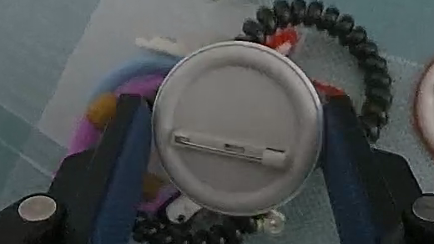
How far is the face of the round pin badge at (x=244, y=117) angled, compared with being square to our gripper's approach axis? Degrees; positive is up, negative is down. 27
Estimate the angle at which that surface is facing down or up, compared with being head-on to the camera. down by 3 deg
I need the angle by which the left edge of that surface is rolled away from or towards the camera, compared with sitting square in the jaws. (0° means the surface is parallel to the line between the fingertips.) away by 14 deg
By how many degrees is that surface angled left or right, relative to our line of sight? left by 13 deg
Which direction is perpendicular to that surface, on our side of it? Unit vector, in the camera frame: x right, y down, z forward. [-0.28, 0.06, -0.96]
